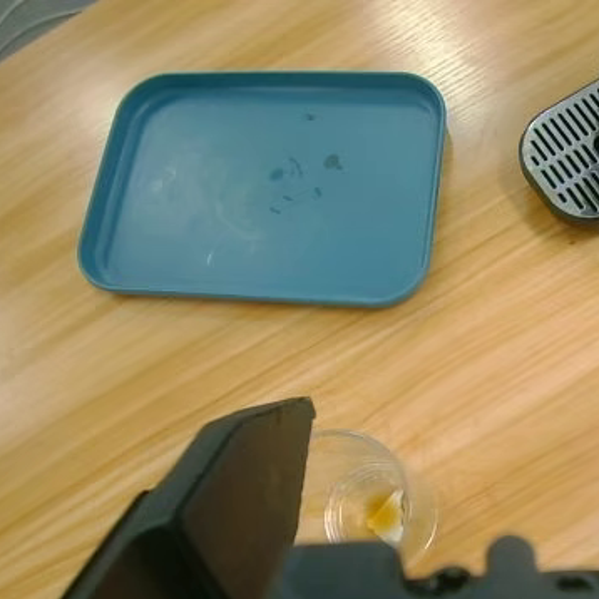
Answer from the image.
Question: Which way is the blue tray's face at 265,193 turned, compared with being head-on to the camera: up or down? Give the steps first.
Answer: Normal (right, down, forward): x=-0.41, y=-0.41, z=-0.82
Result: up

